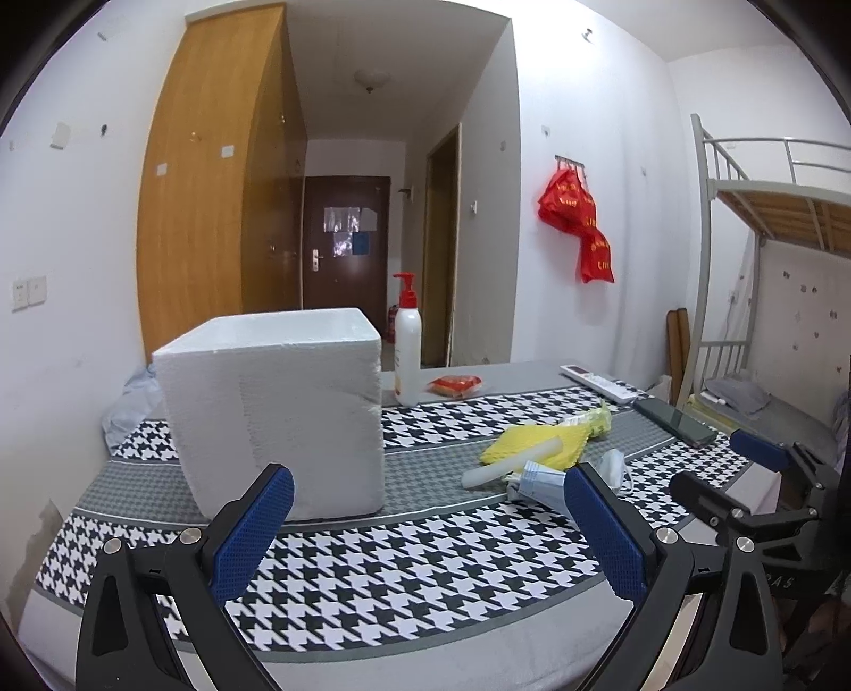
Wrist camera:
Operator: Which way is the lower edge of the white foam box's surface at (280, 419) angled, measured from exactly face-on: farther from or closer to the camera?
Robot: farther from the camera
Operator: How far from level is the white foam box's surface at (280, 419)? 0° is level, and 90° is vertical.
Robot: 89 deg
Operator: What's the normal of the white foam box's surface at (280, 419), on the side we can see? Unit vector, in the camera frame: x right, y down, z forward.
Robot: x=0.31, y=0.24, z=-0.92
